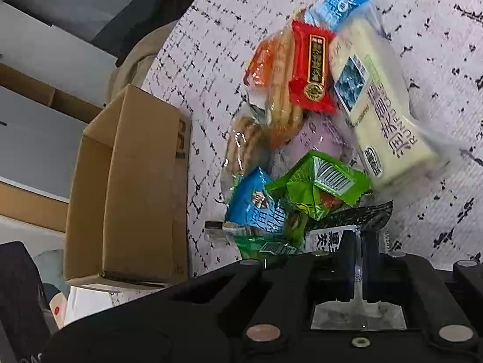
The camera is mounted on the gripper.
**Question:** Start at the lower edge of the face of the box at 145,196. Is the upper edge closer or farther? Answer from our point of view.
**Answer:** Farther.

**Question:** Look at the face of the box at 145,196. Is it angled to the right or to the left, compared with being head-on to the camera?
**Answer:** Right.

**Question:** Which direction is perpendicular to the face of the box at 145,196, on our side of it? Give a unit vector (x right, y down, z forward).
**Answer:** [0.71, -0.29, -0.65]

